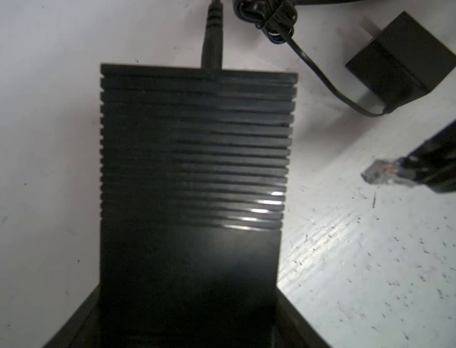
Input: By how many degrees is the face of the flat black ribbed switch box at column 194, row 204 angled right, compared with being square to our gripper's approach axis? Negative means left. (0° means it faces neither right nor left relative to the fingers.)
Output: -2
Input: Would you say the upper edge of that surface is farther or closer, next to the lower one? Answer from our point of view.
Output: closer
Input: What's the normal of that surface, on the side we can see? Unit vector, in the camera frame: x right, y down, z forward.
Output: x=0.20, y=0.11, z=-0.97
